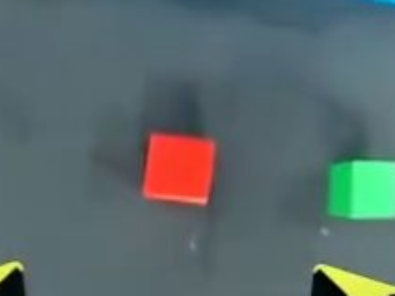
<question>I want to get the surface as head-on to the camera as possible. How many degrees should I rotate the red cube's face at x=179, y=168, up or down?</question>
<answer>Turn it 2 deg down.</answer>
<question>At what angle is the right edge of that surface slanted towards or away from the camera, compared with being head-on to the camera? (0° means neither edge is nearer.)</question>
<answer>2 deg away from the camera.</answer>
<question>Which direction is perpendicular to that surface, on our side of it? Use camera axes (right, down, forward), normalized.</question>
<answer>x=0.08, y=-0.09, z=-0.99</answer>
